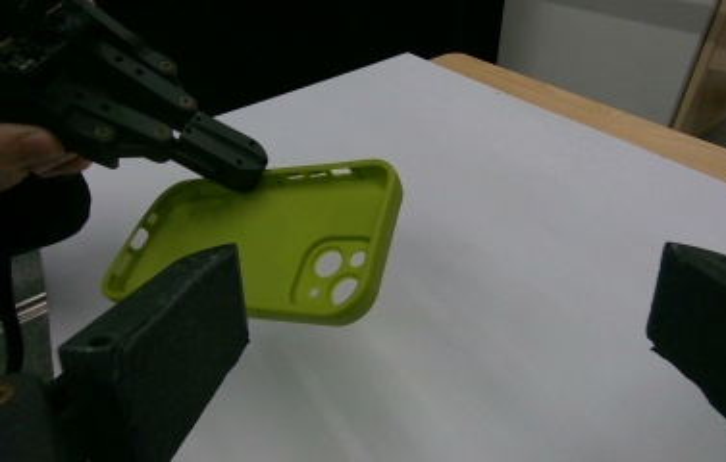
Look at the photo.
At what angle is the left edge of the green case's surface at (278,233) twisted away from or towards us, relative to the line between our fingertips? away by 21 deg
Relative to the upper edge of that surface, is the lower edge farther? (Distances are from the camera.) nope
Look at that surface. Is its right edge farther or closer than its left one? closer
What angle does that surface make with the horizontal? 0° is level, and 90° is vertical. 22 deg
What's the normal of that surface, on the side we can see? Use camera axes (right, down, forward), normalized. x=-0.43, y=-0.52, z=-0.74
